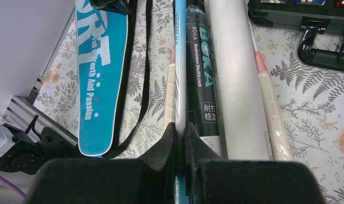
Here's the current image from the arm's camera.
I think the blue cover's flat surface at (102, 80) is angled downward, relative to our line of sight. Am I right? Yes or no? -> No
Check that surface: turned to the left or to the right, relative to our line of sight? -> Left
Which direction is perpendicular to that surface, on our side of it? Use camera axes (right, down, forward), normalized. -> (-0.40, -0.21, -0.89)
